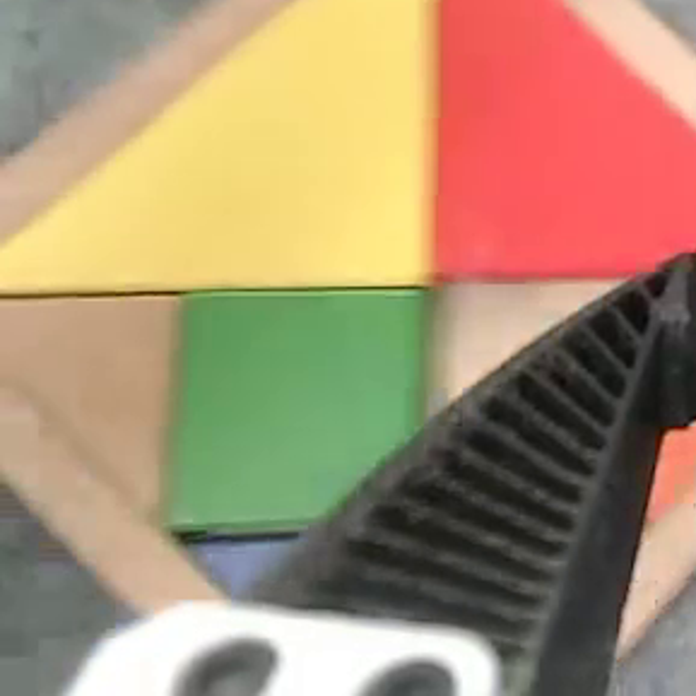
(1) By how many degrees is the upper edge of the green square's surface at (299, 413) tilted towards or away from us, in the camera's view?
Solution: Away by 1 deg
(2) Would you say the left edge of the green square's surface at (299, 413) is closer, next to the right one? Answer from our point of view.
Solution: No
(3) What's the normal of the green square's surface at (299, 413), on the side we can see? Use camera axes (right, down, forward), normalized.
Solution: [-0.21, -0.07, -0.97]
